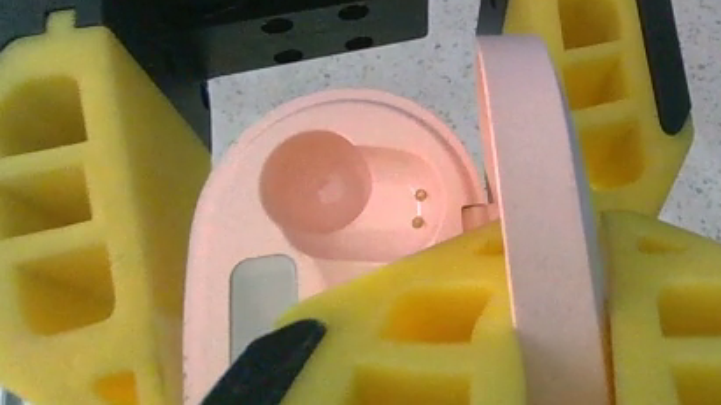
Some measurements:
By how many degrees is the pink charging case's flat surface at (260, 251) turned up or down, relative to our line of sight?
0 degrees.
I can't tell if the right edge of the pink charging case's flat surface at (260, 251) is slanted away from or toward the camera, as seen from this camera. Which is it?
Toward.
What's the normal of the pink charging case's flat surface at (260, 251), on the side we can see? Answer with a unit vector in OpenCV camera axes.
x=-0.11, y=-0.05, z=-0.99
